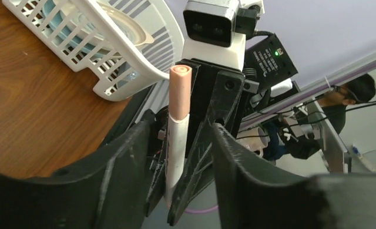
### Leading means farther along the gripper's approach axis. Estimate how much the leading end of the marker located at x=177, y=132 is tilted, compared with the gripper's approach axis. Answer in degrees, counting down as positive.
-73

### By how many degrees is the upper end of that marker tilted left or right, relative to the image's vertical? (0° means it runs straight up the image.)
Right by 4°

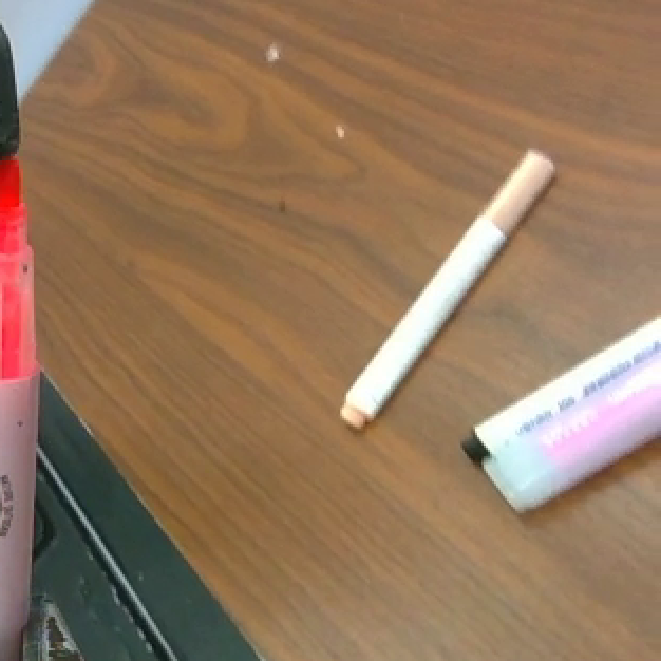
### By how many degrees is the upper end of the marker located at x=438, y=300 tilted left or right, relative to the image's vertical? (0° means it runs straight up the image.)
Right by 36°

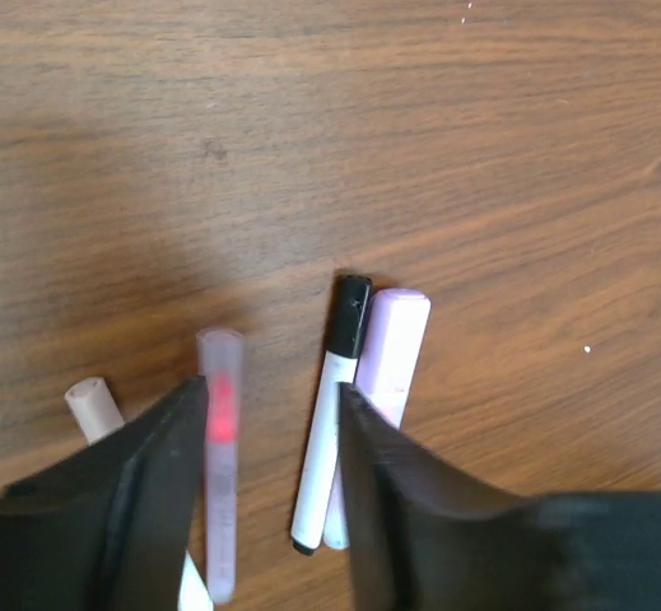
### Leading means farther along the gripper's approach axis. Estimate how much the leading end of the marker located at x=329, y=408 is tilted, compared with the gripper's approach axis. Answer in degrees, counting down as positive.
-56

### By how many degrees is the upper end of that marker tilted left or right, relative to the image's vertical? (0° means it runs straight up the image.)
Right by 11°

